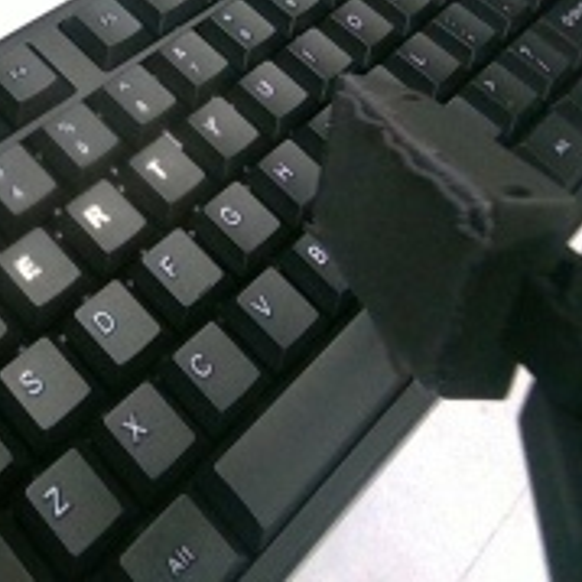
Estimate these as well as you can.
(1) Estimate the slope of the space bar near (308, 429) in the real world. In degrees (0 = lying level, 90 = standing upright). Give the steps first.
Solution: Ends: lower (224, 523); upper (390, 334)
Axis, upper to lower (right, down, forward): [-0.60, 0.61, -0.52]
Up: [0.35, -0.39, -0.85]
Result: 0°
